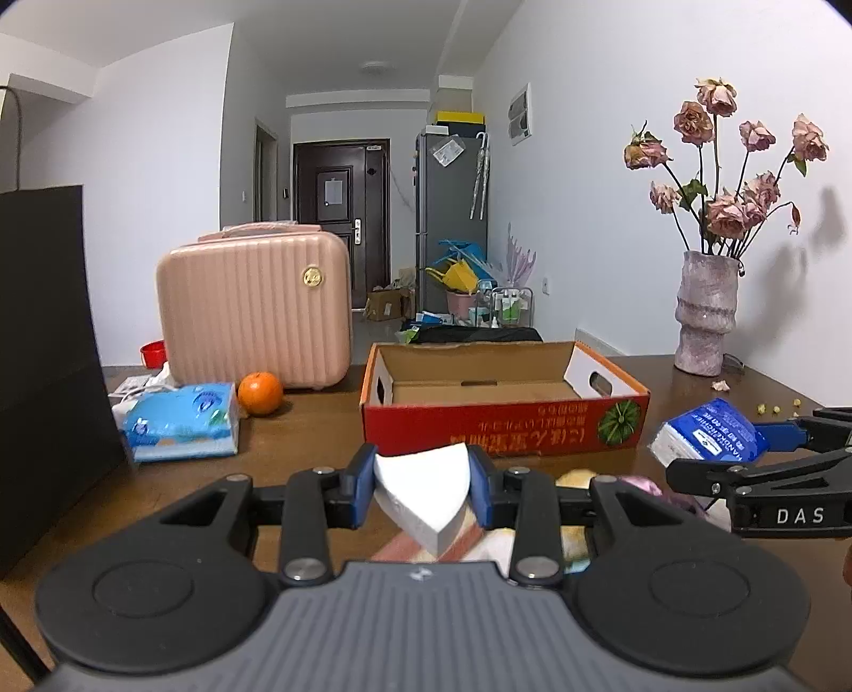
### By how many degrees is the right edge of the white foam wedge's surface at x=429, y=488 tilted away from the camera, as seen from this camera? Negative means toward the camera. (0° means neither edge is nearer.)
0

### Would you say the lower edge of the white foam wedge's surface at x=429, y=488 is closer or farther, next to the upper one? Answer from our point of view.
Closer

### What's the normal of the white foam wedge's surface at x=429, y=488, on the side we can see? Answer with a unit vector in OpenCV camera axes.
(-0.01, -0.79, -0.61)

